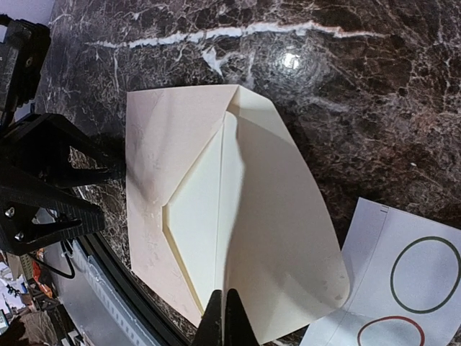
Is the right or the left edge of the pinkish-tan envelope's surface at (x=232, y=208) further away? Left.
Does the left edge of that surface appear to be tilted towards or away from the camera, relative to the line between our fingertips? Away.
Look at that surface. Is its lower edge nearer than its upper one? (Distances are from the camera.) No.
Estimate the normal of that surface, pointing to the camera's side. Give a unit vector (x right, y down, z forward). x=-0.58, y=0.12, z=-0.80
